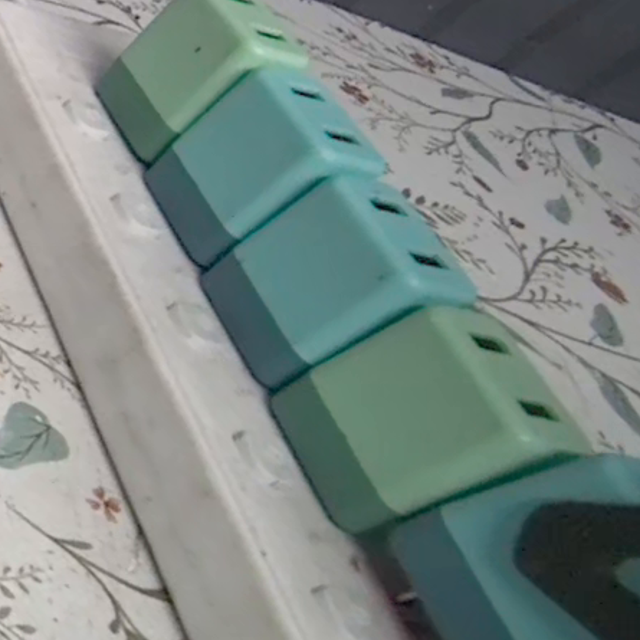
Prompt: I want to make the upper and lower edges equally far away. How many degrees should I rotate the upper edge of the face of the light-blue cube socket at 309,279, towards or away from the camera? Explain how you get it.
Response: Normal (right, down, forward): (-0.58, -0.15, -0.80)
Result: Turn it 12 deg towards the camera

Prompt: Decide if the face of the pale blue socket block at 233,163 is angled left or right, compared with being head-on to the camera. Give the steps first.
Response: Normal (right, down, forward): (-0.59, -0.14, -0.80)
Result: Left

